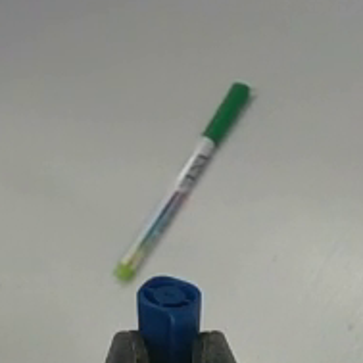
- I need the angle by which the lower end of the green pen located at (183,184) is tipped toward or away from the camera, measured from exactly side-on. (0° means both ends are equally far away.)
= 16 degrees toward the camera
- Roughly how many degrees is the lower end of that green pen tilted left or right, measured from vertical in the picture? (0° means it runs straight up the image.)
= 33 degrees left
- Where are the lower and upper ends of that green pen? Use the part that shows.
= (121,281) and (246,85)
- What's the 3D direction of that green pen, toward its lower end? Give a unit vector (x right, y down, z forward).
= x=-0.52, y=0.81, z=-0.28
